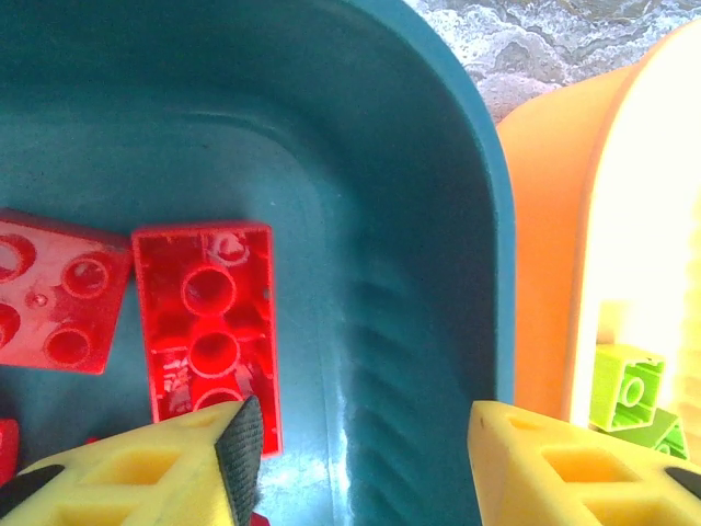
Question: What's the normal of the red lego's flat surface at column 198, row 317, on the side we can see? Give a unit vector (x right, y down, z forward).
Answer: [0.31, 0.16, -0.94]

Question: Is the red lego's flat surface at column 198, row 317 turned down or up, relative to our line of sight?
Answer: down

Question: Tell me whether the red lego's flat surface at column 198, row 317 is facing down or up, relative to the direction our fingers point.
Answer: up

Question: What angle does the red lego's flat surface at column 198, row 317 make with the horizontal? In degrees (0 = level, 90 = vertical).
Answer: 5 degrees

